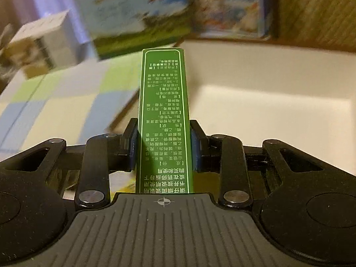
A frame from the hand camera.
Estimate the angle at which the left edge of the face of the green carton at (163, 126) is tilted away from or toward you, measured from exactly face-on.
4 deg away from me.

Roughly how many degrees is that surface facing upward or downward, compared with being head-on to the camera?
30 deg upward.

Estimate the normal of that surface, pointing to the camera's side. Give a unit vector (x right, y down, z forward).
(-0.01, -0.47, -0.88)

